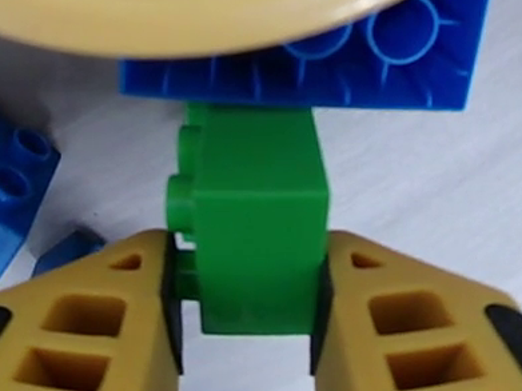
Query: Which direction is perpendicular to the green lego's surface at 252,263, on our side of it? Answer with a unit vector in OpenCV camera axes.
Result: x=0.03, y=0.53, z=-0.84
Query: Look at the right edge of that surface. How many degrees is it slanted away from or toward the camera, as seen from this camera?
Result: away from the camera by 1 deg
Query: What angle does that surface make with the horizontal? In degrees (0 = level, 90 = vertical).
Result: 5 deg
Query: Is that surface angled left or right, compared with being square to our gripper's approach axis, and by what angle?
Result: left by 2 deg
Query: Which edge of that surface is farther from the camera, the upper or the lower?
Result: the lower edge
